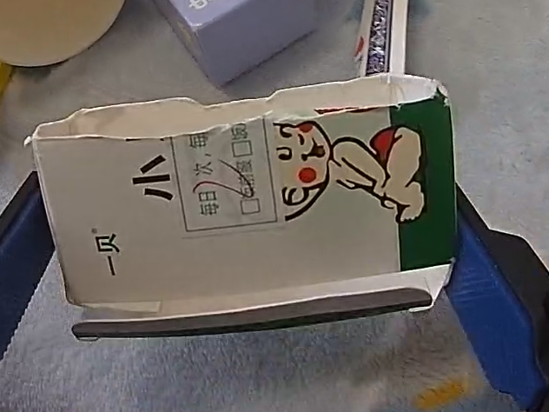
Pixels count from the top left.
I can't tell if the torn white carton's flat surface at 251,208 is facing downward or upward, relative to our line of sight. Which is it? down
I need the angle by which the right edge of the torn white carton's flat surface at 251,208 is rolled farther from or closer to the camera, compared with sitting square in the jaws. closer by 3 degrees
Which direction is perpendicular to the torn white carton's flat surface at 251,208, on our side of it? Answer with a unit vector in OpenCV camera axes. x=0.01, y=0.34, z=-0.94
